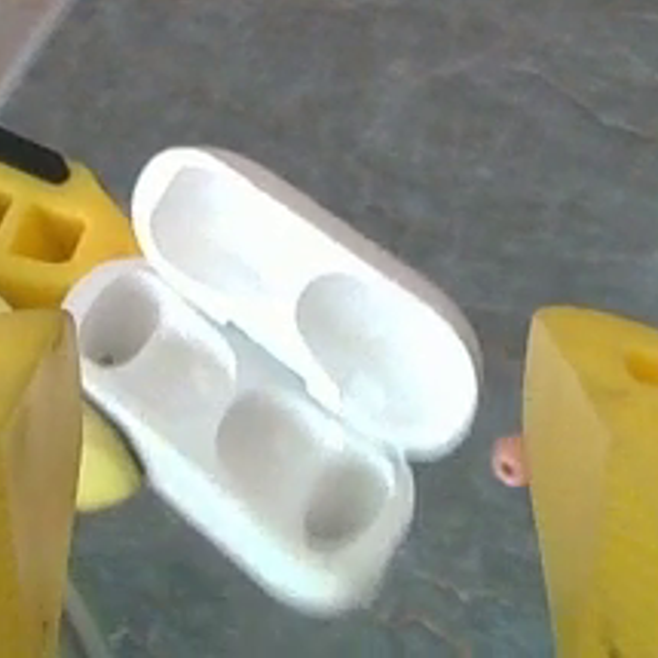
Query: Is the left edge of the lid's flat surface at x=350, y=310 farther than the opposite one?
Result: yes
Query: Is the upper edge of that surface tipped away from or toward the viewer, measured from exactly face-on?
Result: toward the viewer
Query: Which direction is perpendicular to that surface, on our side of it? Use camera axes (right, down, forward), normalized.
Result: x=-0.41, y=0.25, z=-0.88
